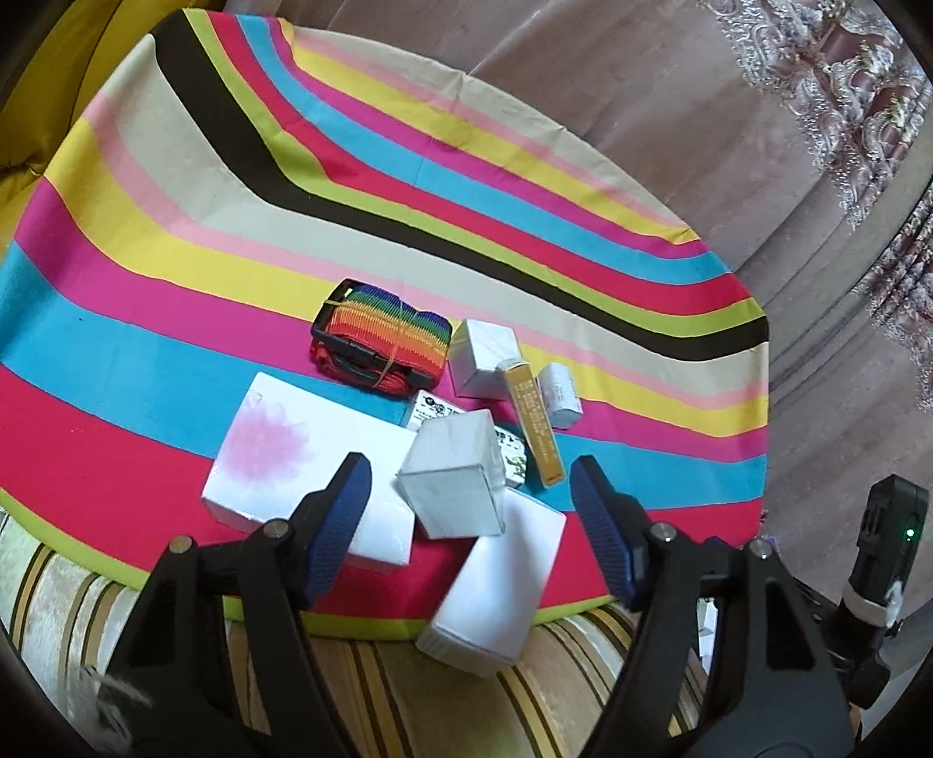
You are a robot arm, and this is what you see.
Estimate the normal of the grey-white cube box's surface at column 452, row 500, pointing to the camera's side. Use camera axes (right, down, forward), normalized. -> (-0.13, 0.42, -0.90)
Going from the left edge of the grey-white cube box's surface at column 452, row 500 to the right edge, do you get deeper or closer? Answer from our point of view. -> Closer
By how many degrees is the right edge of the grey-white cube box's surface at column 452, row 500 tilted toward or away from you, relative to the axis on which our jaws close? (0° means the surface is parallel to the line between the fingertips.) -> 7 deg toward
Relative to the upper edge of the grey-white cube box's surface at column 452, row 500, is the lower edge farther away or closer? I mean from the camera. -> Farther away
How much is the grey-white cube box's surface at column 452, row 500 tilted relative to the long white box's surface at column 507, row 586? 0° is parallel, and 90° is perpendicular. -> 79 deg
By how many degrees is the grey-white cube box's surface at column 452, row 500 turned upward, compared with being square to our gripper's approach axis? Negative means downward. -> -8
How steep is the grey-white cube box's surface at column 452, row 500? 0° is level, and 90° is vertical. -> 71 deg
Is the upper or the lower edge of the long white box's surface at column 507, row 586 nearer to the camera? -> Lower
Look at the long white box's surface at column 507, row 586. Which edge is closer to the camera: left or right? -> Left
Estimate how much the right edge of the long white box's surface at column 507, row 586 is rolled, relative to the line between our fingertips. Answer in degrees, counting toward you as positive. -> -24
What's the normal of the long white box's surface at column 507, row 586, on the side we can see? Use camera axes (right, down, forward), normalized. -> (0.41, -0.69, -0.60)
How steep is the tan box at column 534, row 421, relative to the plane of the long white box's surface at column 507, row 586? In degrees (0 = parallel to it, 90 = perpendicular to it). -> 36 deg
